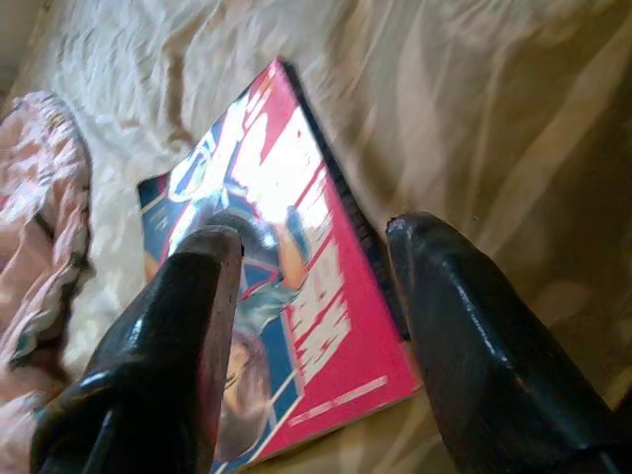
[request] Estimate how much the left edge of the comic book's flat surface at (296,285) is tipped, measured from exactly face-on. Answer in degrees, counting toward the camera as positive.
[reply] -45
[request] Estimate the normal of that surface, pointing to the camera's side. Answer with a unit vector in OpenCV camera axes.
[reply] (-0.67, -0.17, -0.72)
